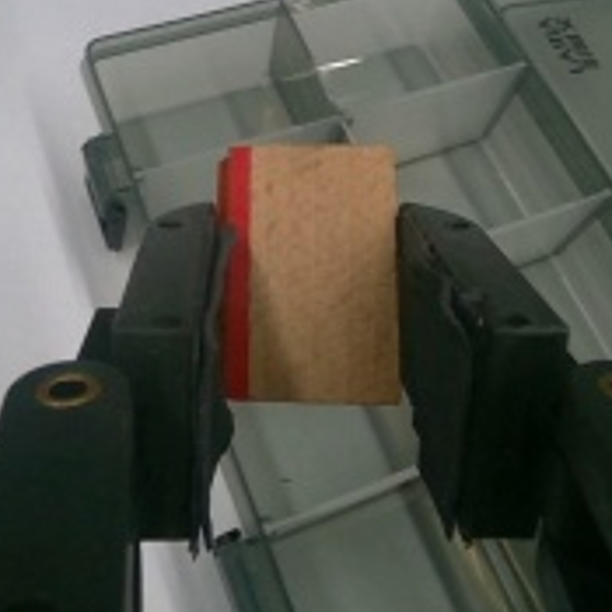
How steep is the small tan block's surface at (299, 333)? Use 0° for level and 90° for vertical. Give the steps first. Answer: Normal (right, down, forward): (0.13, 0.21, -0.97)
Up: (0.12, -0.36, -0.93)
Result: 33°.
